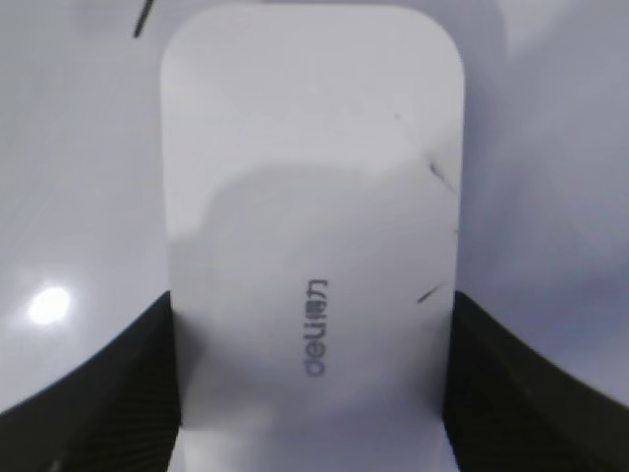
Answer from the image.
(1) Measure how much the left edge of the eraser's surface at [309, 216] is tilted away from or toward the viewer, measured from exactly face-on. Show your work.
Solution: Normal (right, down, forward): (0.00, 0.23, -0.97)
Result: 0°
